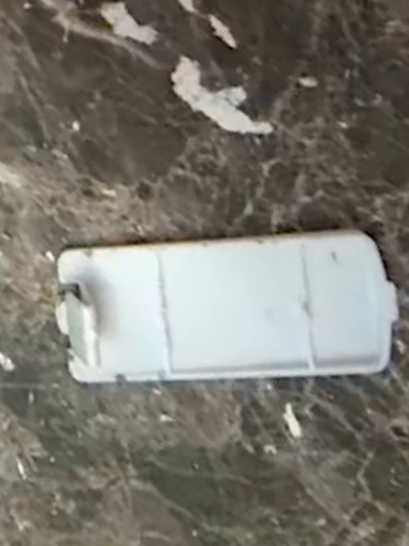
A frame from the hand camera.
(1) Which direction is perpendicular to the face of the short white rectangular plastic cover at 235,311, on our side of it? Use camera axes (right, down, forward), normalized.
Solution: (0.24, 0.37, -0.90)
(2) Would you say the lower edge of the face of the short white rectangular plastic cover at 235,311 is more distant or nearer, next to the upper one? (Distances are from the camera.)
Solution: More distant
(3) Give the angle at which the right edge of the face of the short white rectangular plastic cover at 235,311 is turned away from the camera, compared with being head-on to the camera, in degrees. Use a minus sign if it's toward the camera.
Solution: 16
